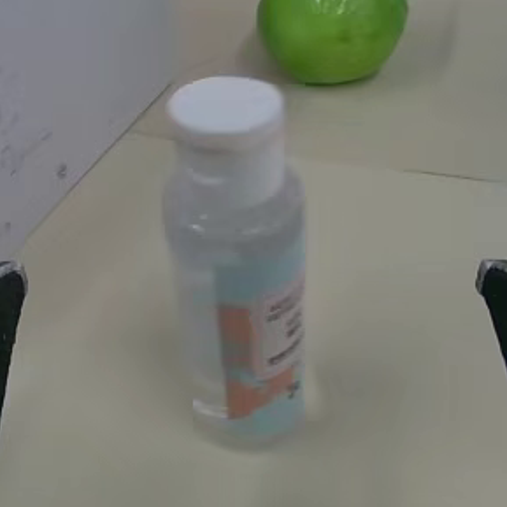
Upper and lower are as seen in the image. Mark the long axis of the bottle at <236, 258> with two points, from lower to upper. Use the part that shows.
<249, 445> and <223, 77>

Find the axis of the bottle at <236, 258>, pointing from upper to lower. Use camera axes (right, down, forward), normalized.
x=0.04, y=0.81, z=0.59

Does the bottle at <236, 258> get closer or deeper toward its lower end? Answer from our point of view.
Deeper

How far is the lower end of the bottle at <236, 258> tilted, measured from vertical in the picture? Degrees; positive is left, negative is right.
-4

